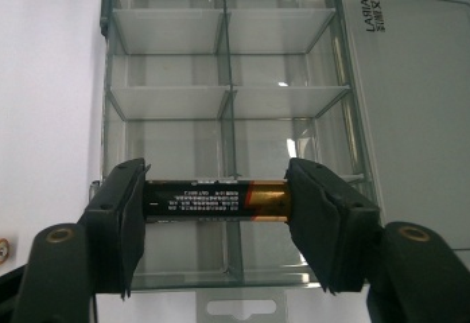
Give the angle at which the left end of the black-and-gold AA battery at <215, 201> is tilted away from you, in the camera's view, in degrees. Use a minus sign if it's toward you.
-6
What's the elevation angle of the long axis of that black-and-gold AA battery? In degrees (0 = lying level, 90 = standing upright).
1 deg
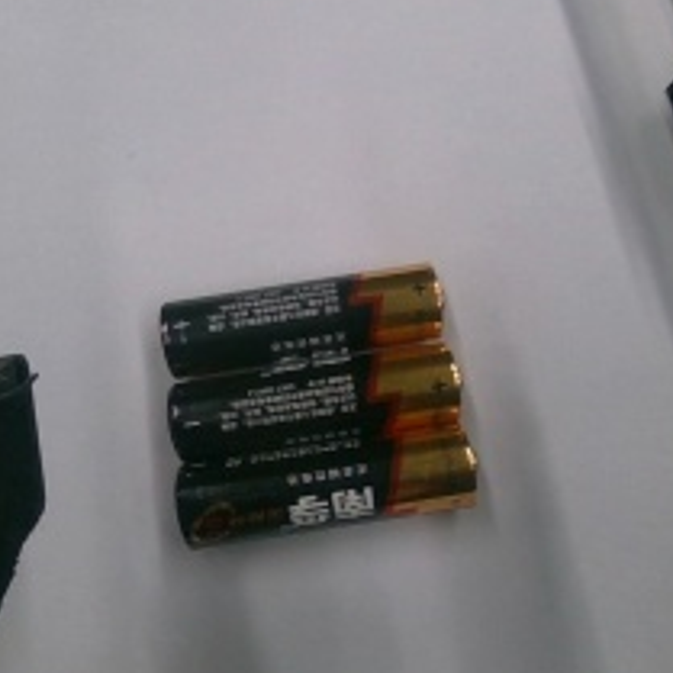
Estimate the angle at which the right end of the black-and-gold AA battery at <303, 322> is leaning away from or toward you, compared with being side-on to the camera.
1 deg away
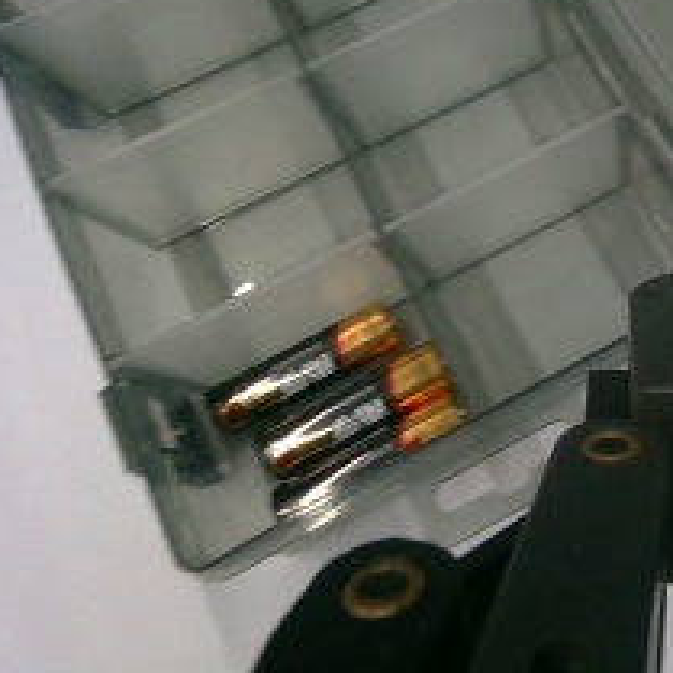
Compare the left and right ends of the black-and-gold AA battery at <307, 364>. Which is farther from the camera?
left
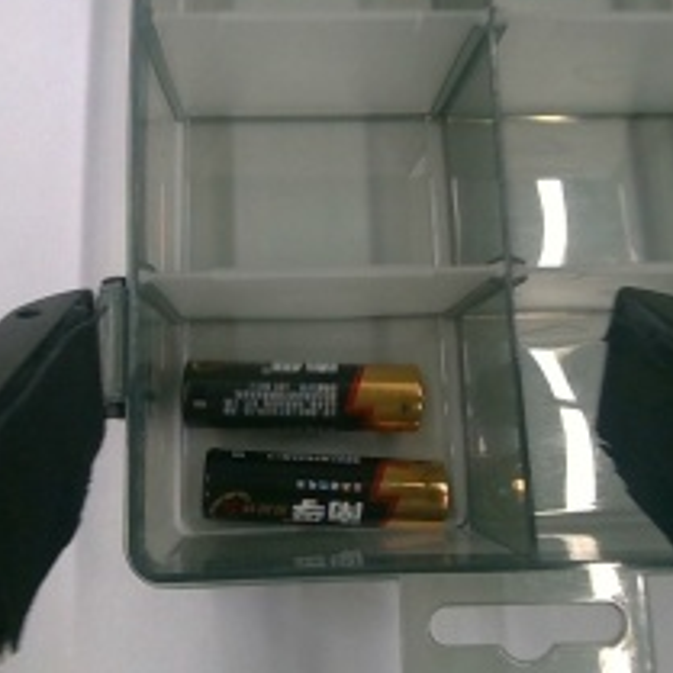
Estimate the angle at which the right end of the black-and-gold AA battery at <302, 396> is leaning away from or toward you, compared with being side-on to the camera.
4 deg toward
